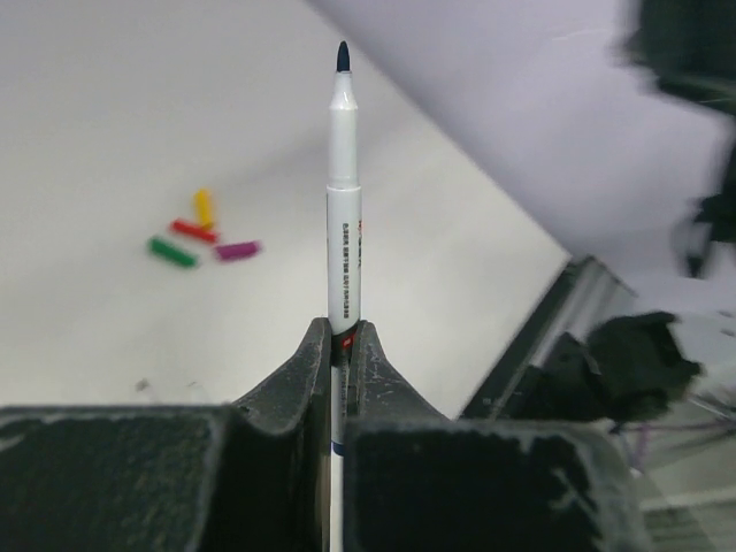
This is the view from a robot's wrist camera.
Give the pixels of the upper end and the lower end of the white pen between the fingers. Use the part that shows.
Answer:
(344, 41) and (339, 454)
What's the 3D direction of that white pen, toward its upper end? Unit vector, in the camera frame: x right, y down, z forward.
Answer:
x=0.03, y=-0.94, z=-0.33
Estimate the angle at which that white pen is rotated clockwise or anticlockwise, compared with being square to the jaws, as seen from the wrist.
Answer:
clockwise by 3 degrees
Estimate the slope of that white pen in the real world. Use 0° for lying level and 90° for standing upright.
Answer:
49 degrees
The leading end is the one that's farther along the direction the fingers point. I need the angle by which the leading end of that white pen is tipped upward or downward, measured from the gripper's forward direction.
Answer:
up by 60 degrees
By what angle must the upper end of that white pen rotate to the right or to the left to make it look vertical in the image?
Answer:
turn it left by 1 degree
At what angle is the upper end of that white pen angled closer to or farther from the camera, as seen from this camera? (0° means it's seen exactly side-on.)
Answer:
closer by 20 degrees
